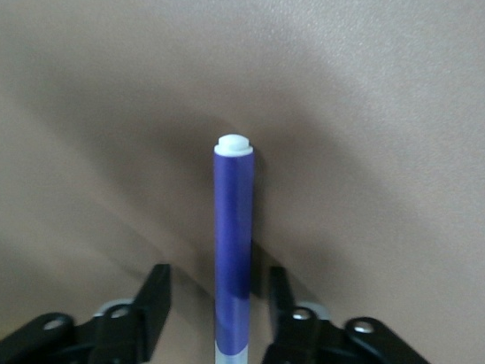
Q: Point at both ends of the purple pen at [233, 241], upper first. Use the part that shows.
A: [234, 135] and [231, 363]
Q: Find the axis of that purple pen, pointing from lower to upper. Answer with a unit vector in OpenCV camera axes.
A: [0.02, -0.94, -0.33]
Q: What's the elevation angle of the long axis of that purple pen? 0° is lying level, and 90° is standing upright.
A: 1°
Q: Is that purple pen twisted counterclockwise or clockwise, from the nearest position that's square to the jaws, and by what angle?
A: CW by 2°
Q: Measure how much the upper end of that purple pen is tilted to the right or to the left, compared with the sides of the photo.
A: Right by 1°
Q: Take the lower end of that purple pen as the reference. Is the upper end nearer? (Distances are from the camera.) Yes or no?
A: Yes
